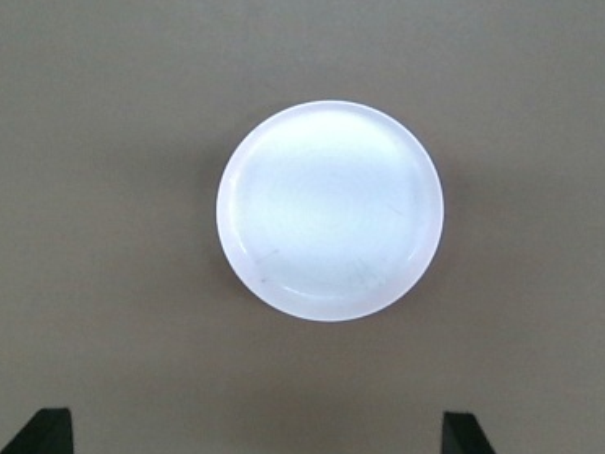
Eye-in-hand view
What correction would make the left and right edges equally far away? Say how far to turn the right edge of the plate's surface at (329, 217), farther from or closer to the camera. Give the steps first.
Normal (right, down, forward): x=-0.04, y=0.26, z=-0.97
Result: 0°
